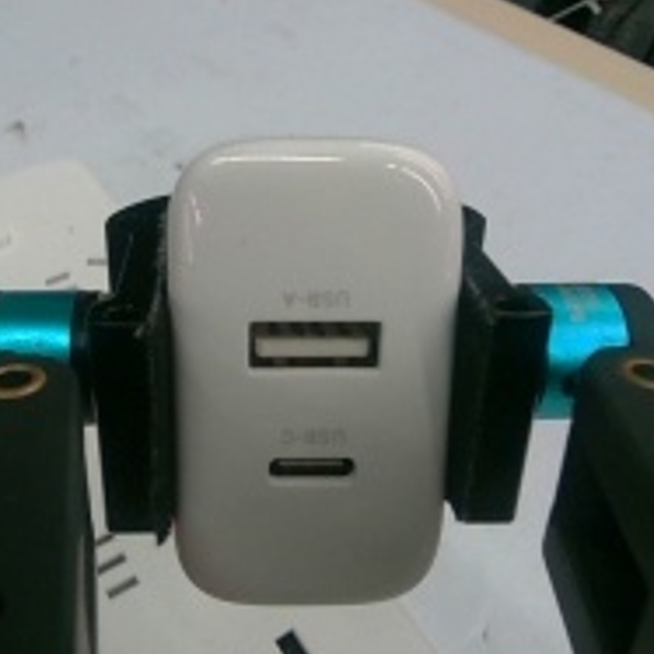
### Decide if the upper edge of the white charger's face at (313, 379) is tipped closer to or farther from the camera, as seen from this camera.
closer

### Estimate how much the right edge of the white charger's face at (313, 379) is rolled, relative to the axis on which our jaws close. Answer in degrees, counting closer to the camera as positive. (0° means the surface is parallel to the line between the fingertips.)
2

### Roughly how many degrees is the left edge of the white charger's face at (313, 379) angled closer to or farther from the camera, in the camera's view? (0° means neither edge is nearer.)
5 degrees closer

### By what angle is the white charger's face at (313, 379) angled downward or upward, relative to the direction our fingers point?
6 degrees up

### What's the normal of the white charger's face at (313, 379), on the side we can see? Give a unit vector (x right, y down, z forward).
[0.10, 0.24, -0.97]

